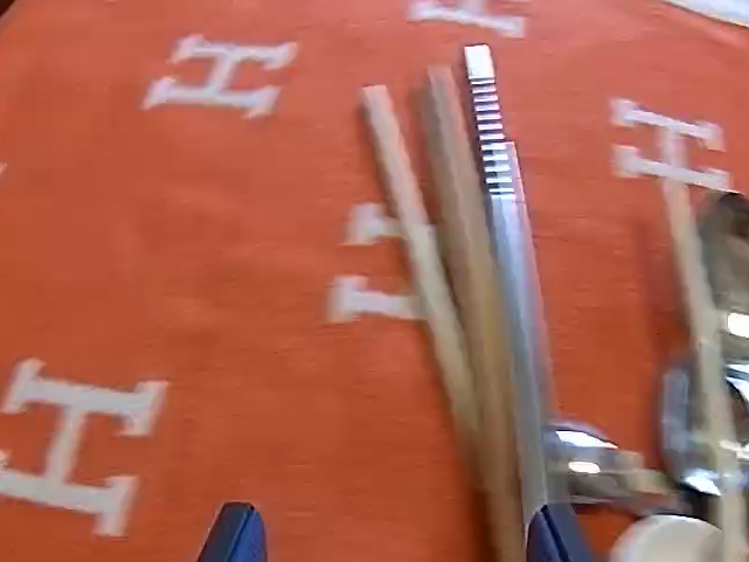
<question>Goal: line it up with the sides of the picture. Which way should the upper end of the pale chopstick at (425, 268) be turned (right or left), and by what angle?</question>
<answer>Turn it 16 degrees right</answer>
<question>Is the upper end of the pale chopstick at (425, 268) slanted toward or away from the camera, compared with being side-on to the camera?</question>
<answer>Away from the camera</answer>
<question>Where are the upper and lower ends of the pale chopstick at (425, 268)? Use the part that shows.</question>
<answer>(372, 86) and (475, 451)</answer>
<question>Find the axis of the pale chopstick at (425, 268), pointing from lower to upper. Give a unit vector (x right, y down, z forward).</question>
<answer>(-0.20, -0.84, 0.51)</answer>
